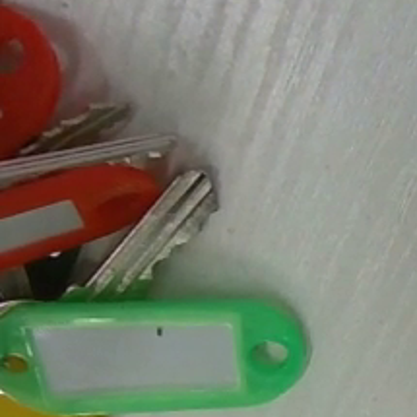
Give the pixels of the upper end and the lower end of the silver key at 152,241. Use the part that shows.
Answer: 211,180 and 90,306
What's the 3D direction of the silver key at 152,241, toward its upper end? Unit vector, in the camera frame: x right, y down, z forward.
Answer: (0.63, -0.71, -0.32)
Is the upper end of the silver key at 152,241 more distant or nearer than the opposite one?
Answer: nearer
